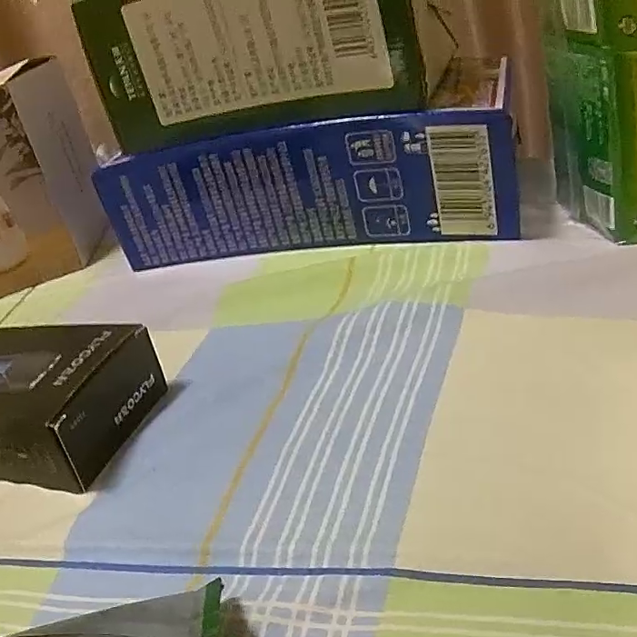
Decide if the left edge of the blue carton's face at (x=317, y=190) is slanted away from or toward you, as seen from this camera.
away from me

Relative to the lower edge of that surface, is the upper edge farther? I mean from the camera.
no

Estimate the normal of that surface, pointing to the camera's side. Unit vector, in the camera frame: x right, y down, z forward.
x=-0.24, y=0.51, z=-0.83

